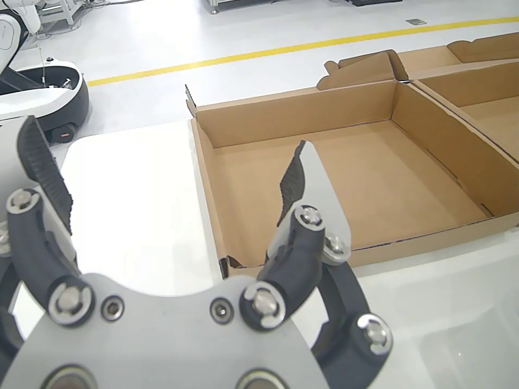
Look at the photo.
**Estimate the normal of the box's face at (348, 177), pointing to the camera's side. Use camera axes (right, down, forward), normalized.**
(0.06, -0.59, -0.81)

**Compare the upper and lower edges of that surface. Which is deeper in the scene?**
the upper edge

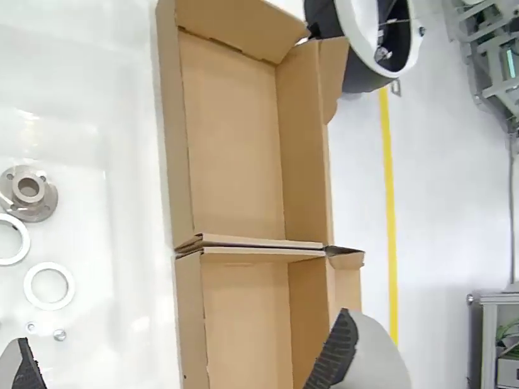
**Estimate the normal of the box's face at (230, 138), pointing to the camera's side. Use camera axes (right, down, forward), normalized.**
(0.65, -0.29, -0.70)

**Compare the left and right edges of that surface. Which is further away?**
the right edge

